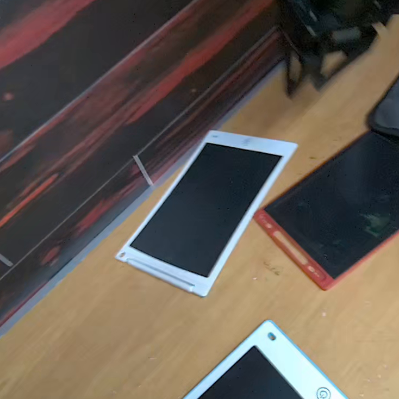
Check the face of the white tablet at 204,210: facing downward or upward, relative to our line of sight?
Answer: Upward
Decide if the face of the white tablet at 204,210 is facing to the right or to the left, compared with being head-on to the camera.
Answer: To the left
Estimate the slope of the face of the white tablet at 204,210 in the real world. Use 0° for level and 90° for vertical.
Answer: 0°
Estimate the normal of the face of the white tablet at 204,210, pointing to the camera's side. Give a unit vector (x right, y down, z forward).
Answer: (-0.33, -0.68, -0.65)
